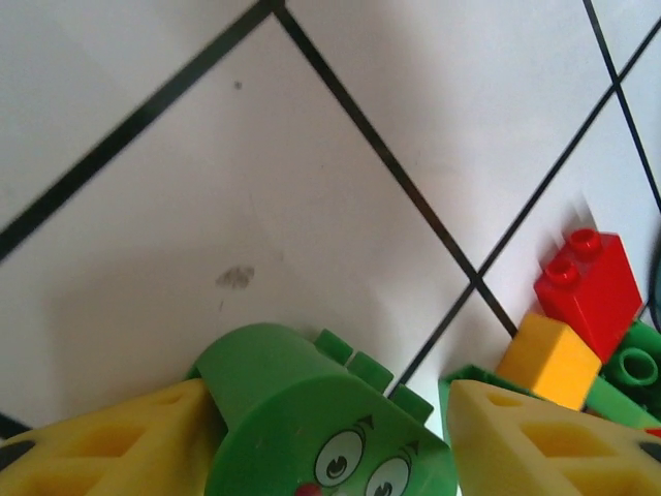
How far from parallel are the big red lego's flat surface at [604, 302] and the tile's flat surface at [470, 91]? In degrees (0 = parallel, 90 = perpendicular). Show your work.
Normal (right, down, forward): [0.45, 0.12, -0.89]
Other normal: [0.48, 0.13, -0.87]
Result: 2 deg.

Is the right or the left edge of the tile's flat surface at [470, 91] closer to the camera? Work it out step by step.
Normal (right, down, forward): [0.48, 0.13, -0.87]
Result: Left.

